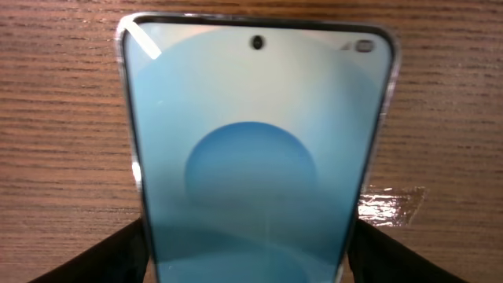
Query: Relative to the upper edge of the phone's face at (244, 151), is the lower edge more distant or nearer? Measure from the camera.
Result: more distant
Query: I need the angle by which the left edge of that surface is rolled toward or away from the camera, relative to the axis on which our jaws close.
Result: 0°
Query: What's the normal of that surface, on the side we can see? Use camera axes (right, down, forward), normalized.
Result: x=0.00, y=0.39, z=-0.92
